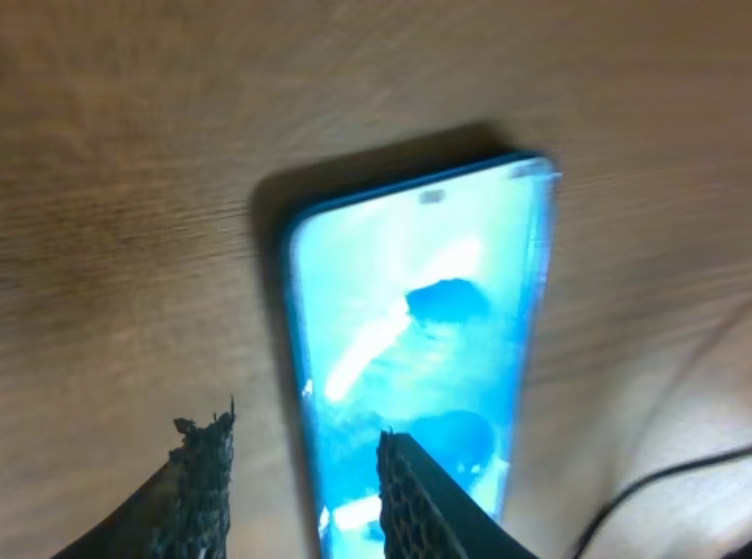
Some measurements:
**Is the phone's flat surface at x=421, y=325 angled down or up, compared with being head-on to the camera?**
Down.

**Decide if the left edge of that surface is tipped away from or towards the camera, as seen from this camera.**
Towards.

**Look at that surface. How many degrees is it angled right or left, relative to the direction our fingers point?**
25 deg right.

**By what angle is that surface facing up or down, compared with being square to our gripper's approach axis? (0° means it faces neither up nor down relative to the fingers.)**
1 deg down.

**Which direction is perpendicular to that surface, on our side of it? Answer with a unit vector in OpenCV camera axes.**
[0.51, 0.42, -0.75]

